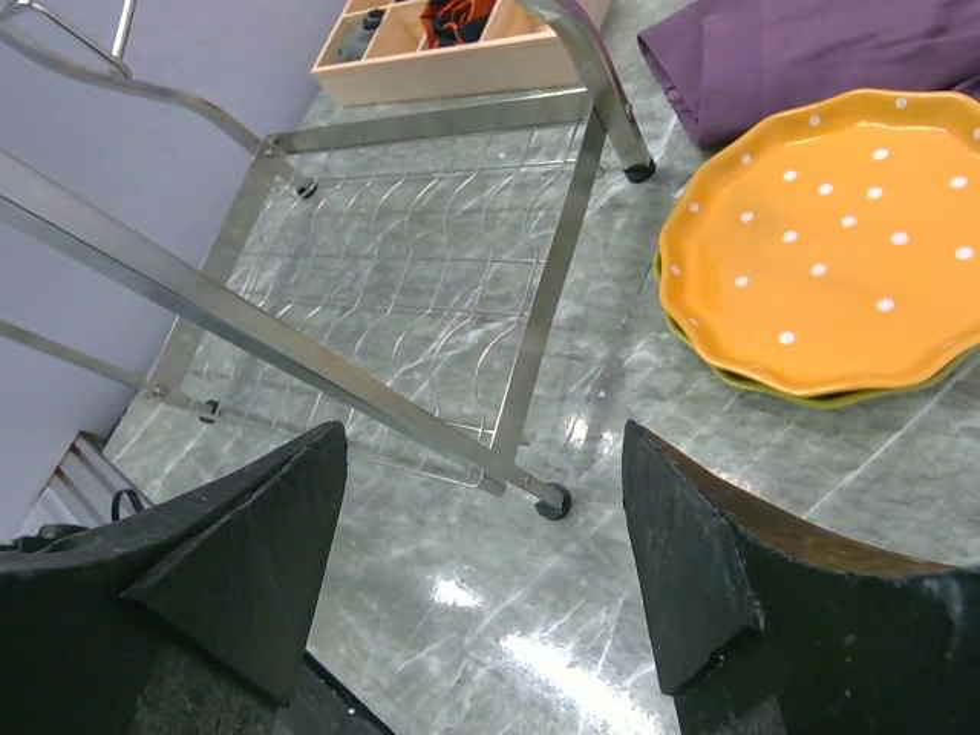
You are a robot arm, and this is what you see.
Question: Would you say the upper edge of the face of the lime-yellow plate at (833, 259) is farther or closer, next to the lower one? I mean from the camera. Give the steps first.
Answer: Normal (right, down, forward): (-0.54, -0.37, -0.75)
Result: farther

